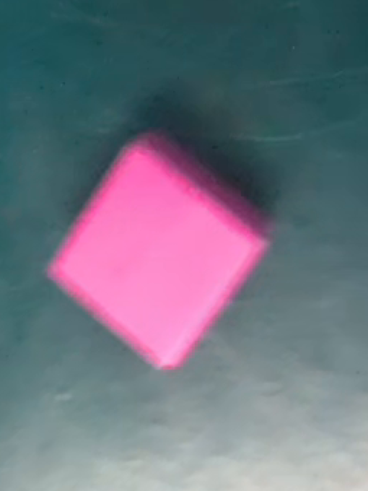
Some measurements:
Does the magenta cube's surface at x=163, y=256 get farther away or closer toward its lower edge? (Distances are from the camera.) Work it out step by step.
Normal (right, down, forward): (-0.20, 0.19, -0.96)
Result: farther away
